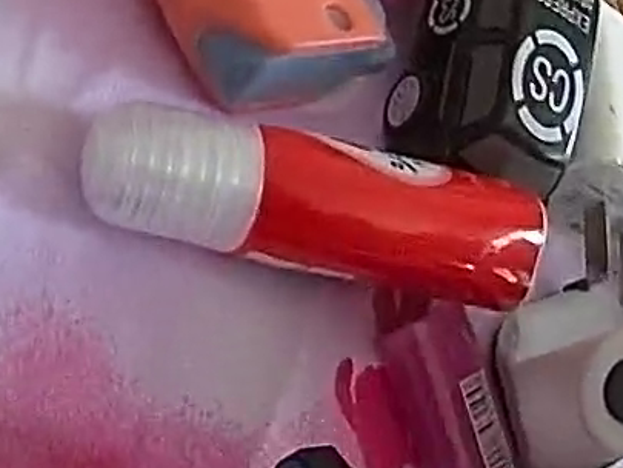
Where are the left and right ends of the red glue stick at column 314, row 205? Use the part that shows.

column 83, row 153 and column 540, row 259

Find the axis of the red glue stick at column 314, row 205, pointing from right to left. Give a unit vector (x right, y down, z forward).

(-0.91, -0.20, -0.36)

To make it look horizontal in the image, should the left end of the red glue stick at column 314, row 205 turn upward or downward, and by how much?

Turn it 13 degrees downward

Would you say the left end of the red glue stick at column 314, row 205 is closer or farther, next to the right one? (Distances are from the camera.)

Closer

